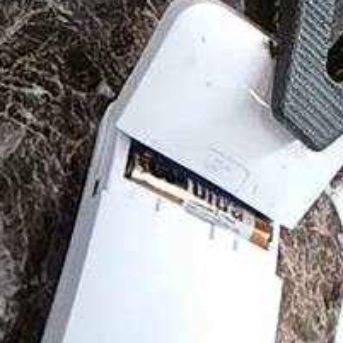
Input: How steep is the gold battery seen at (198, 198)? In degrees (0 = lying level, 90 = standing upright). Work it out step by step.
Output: Ends: right (271, 240); left (125, 159)
Axis, left to right (right, down, forward): x=0.84, y=0.42, z=0.33
Up: x=0.51, y=-0.42, z=-0.75
Result: 0°
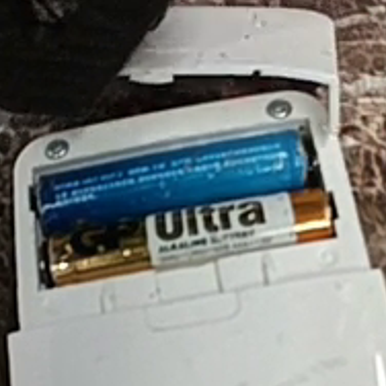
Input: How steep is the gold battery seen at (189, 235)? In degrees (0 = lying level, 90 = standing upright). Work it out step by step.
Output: Ends: left (46, 261); right (332, 212)
Axis, right to left (right, down, forward): x=-0.98, y=0.17, z=0.05
Up: x=-0.12, y=-0.47, z=-0.87
Result: 0°
